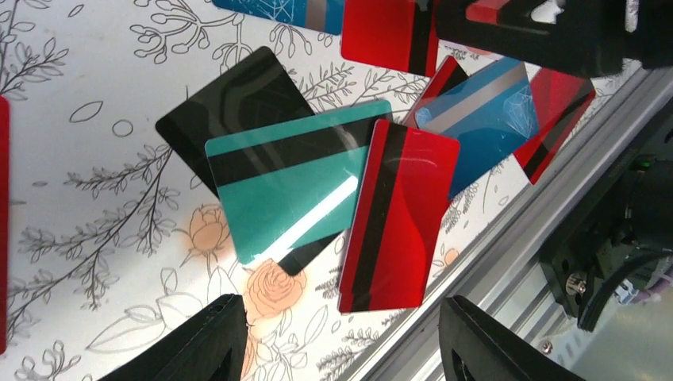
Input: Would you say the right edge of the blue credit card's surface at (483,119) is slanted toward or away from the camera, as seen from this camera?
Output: Away.
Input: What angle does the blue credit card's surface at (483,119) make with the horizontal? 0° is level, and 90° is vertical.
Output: 1 deg.
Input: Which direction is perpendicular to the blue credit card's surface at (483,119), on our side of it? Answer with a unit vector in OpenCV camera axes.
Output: (0.43, 0.14, -0.89)
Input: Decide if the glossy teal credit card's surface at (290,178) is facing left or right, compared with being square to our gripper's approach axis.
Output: Right.
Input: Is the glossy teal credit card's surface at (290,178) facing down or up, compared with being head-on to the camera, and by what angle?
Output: Down by 7 deg.
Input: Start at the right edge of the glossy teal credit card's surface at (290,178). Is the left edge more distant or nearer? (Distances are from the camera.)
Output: Nearer.
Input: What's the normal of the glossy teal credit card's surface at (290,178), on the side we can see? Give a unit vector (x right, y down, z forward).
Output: (0.42, 0.15, -0.89)
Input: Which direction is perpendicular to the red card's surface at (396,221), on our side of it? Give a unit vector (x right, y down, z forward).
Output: (0.45, 0.19, -0.87)
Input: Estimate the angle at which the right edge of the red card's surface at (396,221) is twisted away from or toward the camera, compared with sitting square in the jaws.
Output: Away by 28 deg.
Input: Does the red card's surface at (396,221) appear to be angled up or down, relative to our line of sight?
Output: Down.
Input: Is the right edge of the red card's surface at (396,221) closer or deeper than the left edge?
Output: Deeper.
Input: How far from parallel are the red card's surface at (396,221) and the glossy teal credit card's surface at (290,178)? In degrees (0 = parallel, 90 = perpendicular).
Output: 3 deg.
